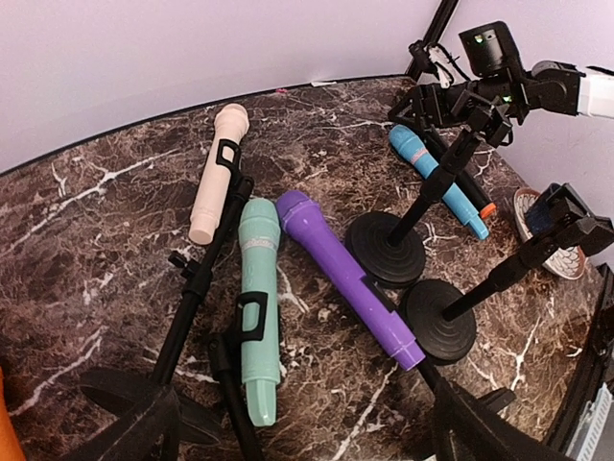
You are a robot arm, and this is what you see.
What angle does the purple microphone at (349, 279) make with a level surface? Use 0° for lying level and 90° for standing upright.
4 degrees

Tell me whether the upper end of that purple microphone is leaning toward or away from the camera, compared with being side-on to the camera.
away from the camera

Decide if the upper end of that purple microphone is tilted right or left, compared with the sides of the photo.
left

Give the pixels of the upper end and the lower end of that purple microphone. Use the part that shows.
(282, 194) and (415, 364)

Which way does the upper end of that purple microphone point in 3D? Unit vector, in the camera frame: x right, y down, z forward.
[-0.56, -0.71, 0.42]

